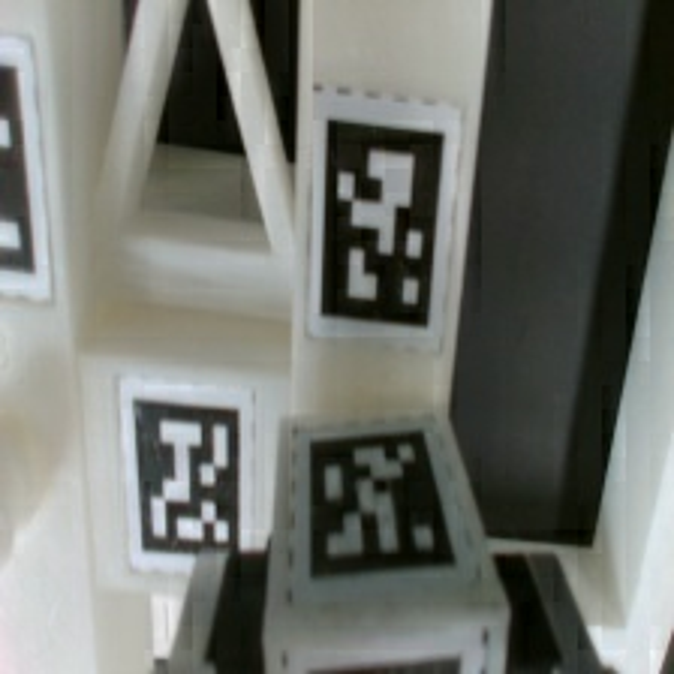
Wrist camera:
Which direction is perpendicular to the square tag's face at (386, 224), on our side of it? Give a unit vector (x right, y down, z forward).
x=-0.02, y=0.36, z=-0.93
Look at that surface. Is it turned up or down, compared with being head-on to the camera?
down
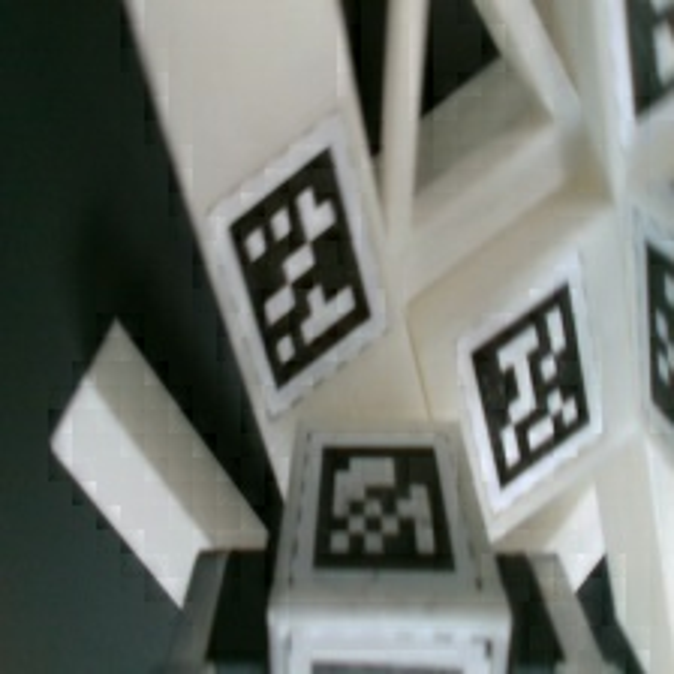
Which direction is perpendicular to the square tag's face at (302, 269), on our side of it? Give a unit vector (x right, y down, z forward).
x=0.09, y=0.39, z=-0.92
